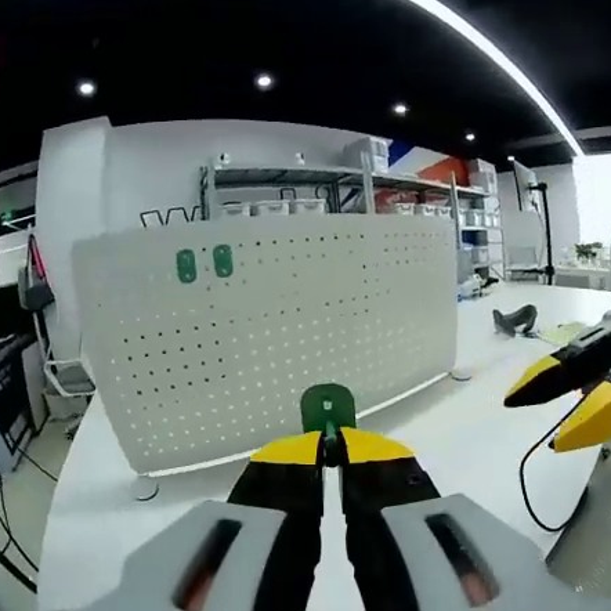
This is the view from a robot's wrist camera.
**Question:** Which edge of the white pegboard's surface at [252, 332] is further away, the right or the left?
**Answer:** The right edge

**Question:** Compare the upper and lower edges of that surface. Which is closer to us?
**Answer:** The upper edge

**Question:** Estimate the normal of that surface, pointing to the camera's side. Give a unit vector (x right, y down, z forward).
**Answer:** (0.43, 0.13, -0.89)

